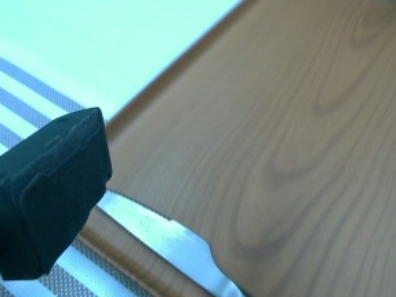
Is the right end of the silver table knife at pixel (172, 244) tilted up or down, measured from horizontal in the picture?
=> down
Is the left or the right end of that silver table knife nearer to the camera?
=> right
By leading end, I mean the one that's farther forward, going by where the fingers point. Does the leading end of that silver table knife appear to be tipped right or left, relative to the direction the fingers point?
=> left
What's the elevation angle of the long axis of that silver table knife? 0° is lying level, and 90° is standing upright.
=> 1 degree
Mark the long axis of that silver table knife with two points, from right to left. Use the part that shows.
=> (242, 296) and (103, 193)
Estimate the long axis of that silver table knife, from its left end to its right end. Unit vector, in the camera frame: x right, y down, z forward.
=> x=0.80, y=0.49, z=-0.35
